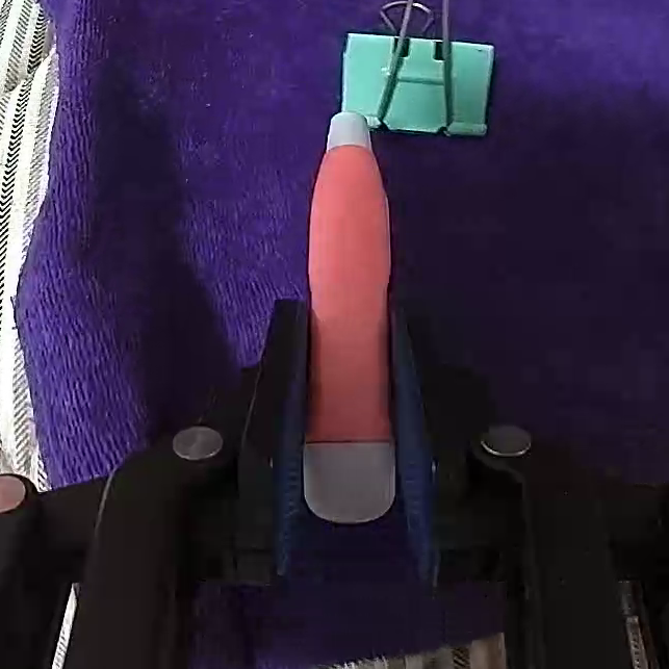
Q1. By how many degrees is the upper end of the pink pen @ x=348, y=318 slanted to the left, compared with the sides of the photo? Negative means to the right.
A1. -1

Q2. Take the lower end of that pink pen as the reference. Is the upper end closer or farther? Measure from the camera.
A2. farther

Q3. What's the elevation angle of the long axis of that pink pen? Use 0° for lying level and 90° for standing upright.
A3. 5°

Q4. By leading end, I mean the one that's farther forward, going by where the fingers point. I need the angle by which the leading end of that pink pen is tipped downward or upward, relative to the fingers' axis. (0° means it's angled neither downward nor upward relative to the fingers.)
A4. up by 39°

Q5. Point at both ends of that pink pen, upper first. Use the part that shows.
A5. x=350, y=112 and x=345, y=522

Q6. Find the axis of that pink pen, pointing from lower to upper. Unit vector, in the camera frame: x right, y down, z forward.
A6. (0.02, -0.94, 0.33)

